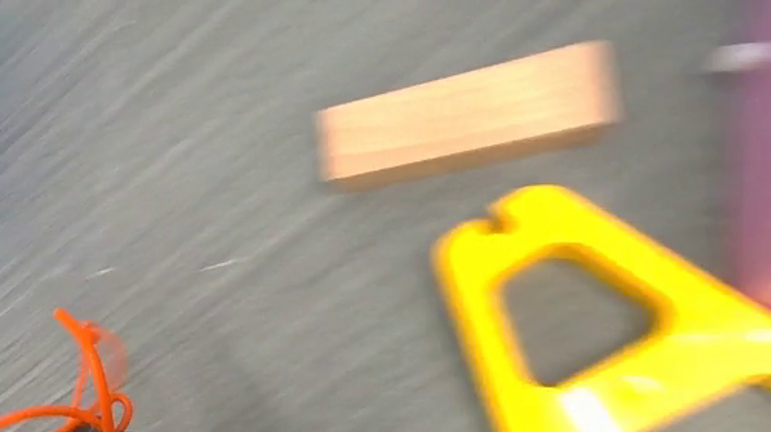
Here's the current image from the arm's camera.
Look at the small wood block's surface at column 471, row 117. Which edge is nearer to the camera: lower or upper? Lower
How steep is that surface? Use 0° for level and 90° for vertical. 3°
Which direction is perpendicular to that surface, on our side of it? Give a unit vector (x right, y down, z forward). [-0.07, -0.31, -0.95]
